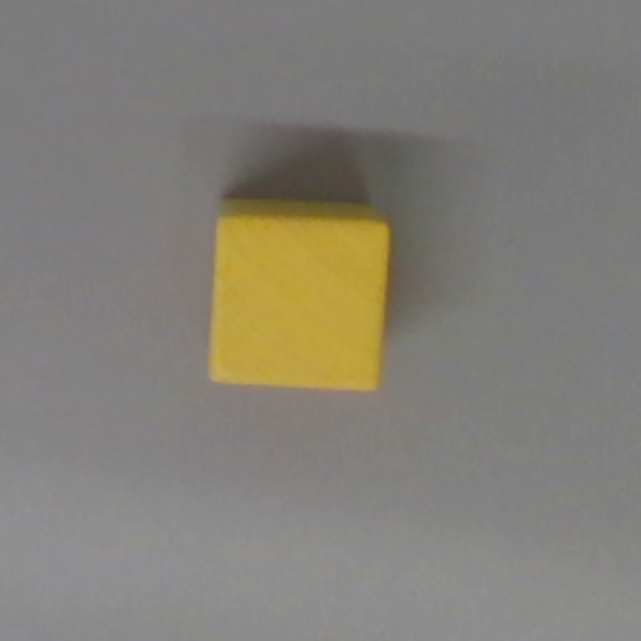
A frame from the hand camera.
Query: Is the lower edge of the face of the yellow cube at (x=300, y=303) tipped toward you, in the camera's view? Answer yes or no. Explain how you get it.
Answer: Normal (right, down, forward): (0.07, 0.20, -0.98)
Result: No.
